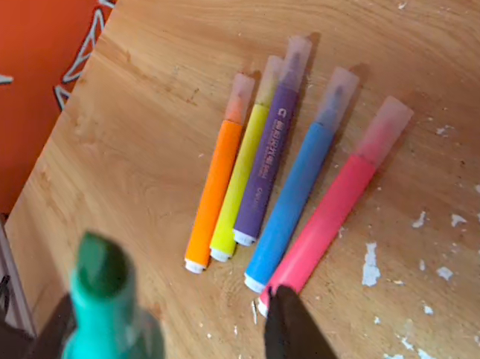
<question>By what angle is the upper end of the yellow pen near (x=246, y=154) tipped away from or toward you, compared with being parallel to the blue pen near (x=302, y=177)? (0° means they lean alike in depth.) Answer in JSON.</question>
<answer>{"direction": "away", "degrees": 8}</answer>
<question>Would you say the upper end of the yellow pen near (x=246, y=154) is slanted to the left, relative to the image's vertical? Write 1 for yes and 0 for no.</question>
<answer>0</answer>
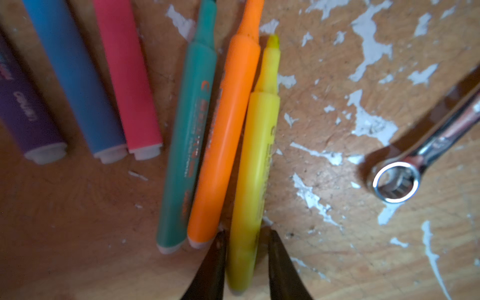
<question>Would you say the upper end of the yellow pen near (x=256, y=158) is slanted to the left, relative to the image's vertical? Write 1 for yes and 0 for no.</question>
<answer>0</answer>
